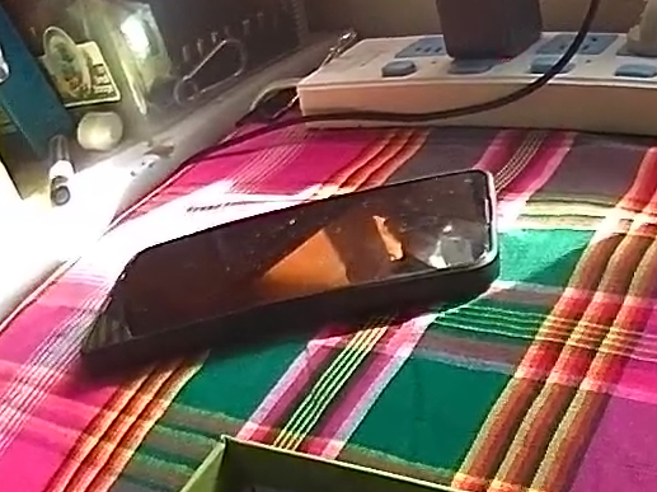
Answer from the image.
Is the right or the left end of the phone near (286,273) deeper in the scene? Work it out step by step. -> Ends: left (76,331); right (501,230)
Axis, right to left (right, down, forward): x=-0.95, y=0.19, z=0.25
Result: left
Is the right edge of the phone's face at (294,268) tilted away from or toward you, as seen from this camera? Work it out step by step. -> Normal (right, down, forward): x=-0.30, y=-0.83, z=-0.48
Result: toward
